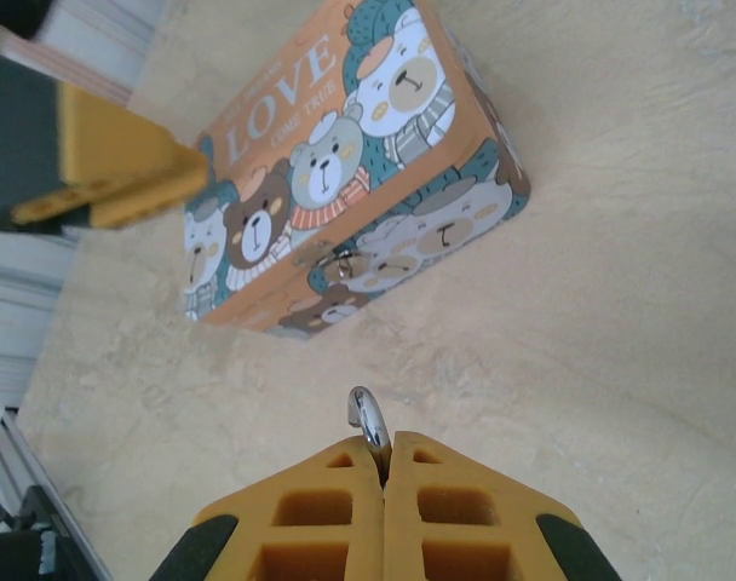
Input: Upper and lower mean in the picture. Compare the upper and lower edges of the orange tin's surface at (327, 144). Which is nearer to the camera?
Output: lower
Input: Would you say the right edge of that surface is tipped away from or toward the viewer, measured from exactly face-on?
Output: toward
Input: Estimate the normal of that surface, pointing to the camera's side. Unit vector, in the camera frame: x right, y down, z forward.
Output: (-0.65, -0.24, -0.72)
